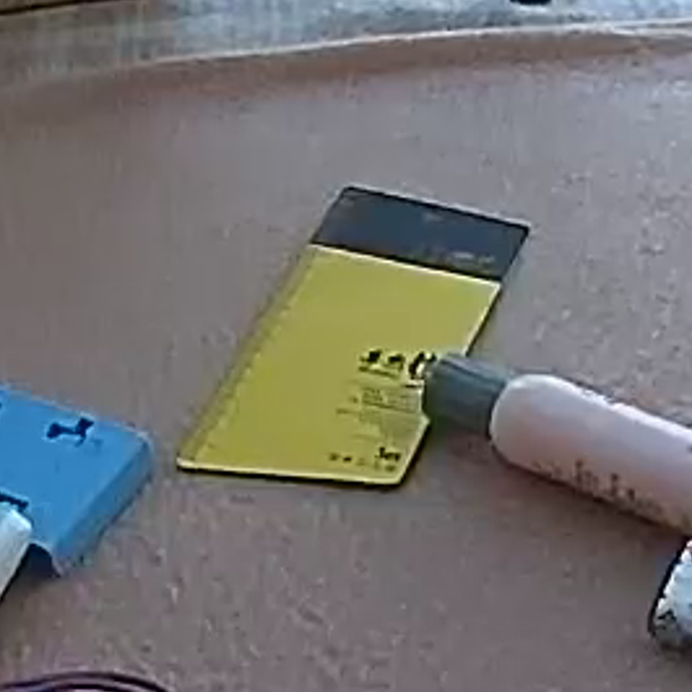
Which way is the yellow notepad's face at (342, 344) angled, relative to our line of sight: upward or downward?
up

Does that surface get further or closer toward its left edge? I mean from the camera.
further

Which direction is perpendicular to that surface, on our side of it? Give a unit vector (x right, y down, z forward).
x=-0.10, y=-0.73, z=-0.67

